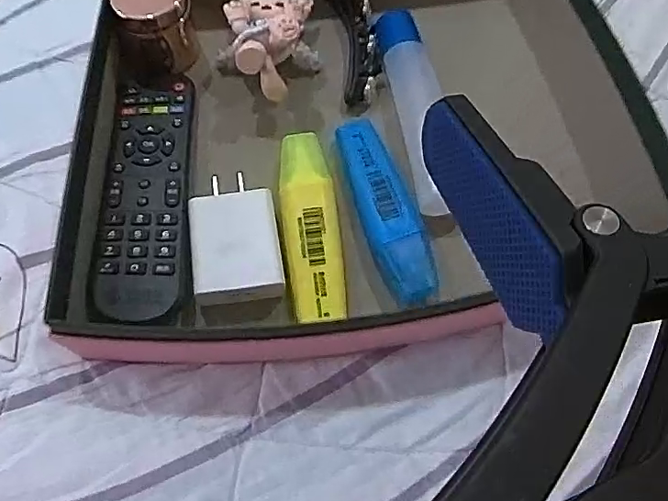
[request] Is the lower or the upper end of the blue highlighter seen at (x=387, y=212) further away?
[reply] Upper
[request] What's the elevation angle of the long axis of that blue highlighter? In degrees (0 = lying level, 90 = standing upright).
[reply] 2 degrees
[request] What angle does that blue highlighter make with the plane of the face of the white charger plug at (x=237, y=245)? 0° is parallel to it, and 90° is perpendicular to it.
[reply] 0 degrees
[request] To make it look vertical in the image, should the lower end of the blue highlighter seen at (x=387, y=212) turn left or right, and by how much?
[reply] Turn it left by 21 degrees
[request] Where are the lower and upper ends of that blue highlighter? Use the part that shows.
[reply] (x=421, y=303) and (x=350, y=120)
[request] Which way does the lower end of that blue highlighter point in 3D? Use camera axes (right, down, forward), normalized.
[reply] x=0.30, y=0.89, z=-0.33
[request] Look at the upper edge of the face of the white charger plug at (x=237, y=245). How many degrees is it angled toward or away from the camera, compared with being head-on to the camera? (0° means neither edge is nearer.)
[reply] Away by 22 degrees
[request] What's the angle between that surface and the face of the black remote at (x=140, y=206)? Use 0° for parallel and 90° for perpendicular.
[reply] 3 degrees
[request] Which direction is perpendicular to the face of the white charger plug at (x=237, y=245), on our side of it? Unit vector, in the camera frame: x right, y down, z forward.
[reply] x=0.06, y=-0.36, z=-0.93
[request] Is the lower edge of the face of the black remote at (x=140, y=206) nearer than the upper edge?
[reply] Yes
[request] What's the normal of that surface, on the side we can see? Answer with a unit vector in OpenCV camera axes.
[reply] x=0.06, y=-0.40, z=-0.91
